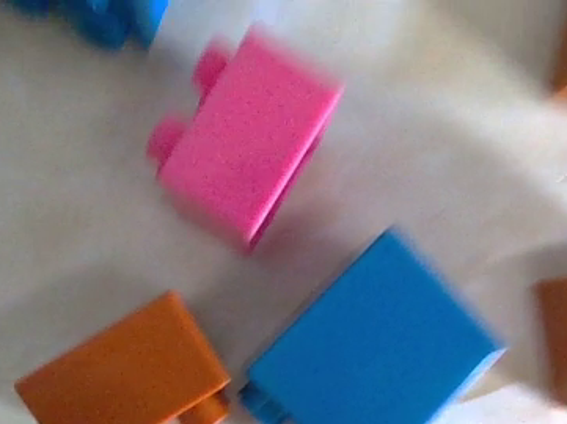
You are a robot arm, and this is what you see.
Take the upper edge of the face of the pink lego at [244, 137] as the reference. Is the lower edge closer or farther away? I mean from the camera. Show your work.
Normal (right, down, forward): x=0.06, y=-0.21, z=-0.98
Result: closer
